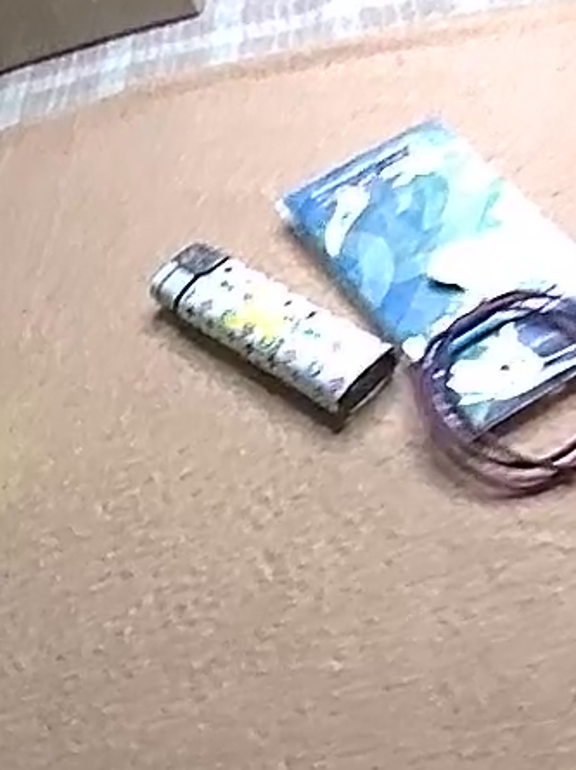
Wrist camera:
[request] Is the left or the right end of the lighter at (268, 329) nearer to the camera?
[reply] The right end
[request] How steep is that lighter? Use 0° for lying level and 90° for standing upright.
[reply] 0°
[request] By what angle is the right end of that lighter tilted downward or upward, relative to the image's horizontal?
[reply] Downward by 31°
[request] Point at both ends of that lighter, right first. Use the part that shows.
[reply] (378, 396) and (157, 264)
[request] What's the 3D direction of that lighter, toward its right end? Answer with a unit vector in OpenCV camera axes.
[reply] (0.67, 0.43, -0.61)
